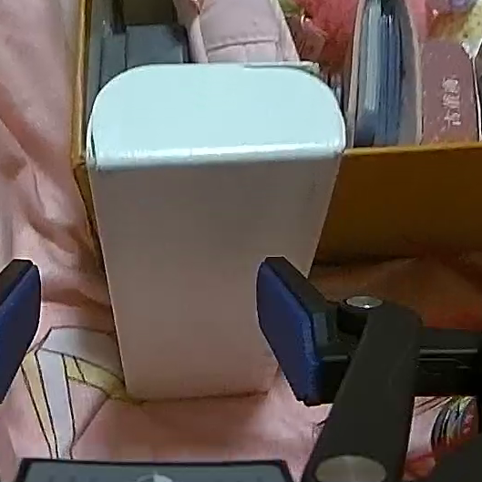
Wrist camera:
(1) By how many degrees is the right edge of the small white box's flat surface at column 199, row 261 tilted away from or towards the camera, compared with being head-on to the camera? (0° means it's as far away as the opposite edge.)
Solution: 5° away
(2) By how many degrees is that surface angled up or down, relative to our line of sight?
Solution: 58° down
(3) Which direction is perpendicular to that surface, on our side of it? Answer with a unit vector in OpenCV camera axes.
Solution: x=0.09, y=0.83, z=-0.55
